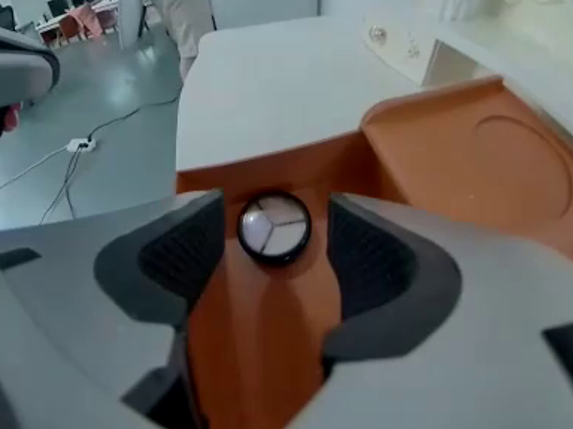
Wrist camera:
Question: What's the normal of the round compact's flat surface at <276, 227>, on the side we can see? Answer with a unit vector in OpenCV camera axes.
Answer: x=-0.05, y=-0.34, z=-0.94

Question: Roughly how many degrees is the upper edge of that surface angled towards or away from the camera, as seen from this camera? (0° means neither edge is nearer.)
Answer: 17° away from the camera

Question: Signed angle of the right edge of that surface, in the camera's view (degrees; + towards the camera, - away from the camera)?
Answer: 5

